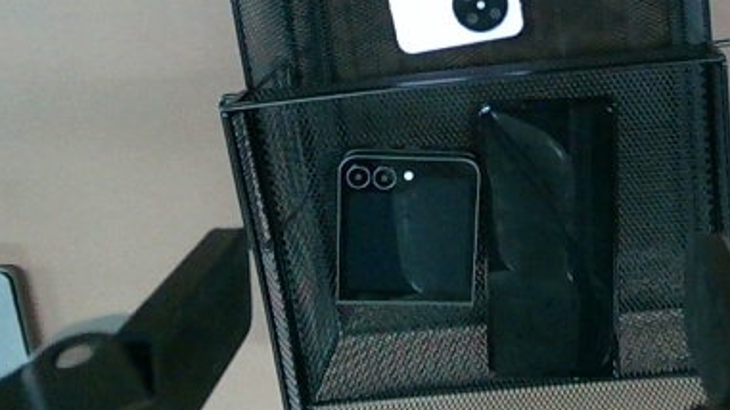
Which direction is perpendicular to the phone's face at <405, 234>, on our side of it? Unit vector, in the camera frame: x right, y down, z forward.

[-0.17, 0.43, -0.89]

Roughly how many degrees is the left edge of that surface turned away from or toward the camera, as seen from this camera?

8 degrees away.

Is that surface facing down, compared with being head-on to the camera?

Yes.

